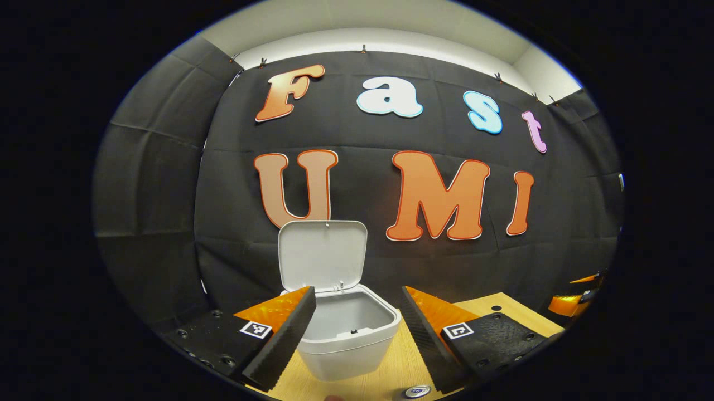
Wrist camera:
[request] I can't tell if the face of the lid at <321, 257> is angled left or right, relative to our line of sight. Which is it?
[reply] Right
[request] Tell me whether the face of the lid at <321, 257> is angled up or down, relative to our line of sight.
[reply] Down
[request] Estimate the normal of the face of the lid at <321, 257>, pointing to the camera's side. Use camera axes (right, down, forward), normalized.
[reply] x=0.45, y=0.12, z=-0.89
